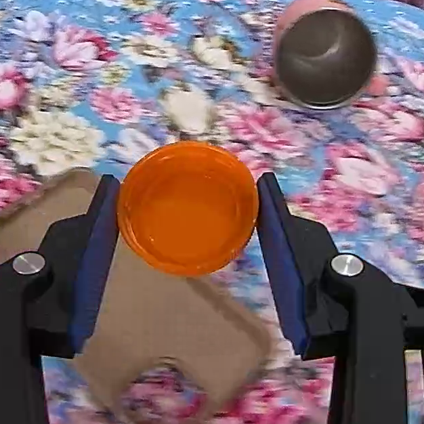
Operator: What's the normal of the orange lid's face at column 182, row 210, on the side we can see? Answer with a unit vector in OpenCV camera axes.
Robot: [0.00, -0.08, -1.00]
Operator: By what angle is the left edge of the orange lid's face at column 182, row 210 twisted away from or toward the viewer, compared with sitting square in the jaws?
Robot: 5 degrees away
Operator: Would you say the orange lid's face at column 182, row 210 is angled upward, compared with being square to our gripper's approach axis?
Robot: yes
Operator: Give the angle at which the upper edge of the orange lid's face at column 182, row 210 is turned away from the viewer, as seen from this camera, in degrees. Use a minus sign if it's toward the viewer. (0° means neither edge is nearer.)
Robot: 5
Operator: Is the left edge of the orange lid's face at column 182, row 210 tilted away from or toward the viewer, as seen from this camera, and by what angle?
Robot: 4 degrees away
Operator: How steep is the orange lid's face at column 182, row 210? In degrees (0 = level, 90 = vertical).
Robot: 30 degrees
